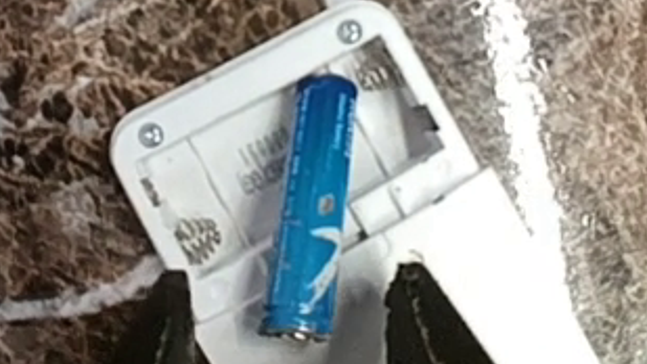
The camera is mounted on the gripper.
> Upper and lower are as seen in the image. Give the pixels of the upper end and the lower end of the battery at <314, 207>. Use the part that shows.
<330, 75> and <296, 339>
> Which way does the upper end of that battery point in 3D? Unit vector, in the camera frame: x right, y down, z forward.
(0.11, -0.94, 0.32)
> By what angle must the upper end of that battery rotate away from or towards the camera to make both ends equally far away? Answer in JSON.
{"turn": "towards", "degrees": 17}
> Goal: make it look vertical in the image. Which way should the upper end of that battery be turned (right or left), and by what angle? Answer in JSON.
{"turn": "left", "degrees": 7}
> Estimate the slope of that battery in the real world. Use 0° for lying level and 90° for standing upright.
22°
